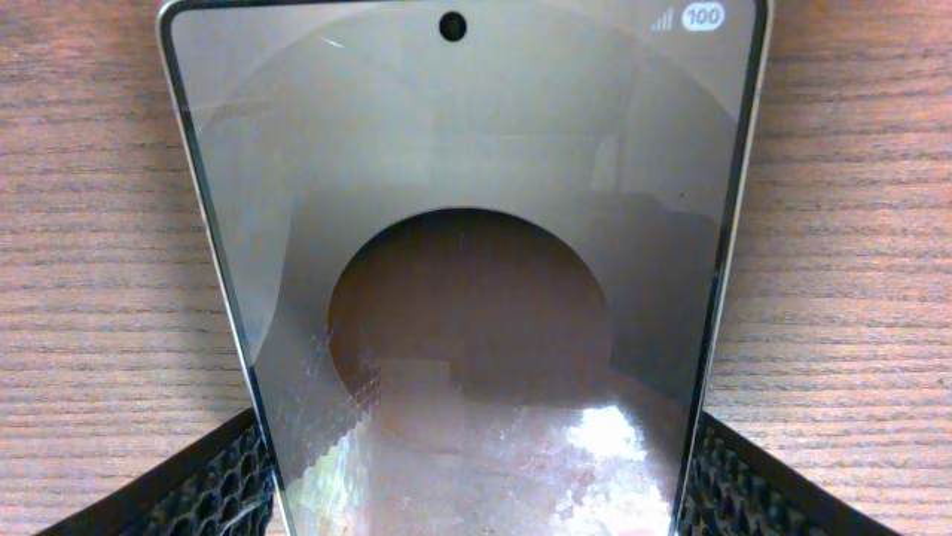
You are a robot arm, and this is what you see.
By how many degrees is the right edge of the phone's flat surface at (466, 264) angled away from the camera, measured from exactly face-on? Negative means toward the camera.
-3
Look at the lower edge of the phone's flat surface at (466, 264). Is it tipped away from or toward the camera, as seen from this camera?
away from the camera
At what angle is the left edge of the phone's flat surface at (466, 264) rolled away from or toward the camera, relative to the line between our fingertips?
away from the camera by 1°
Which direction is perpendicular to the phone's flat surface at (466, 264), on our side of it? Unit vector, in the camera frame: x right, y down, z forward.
[-0.02, 0.36, -0.93]
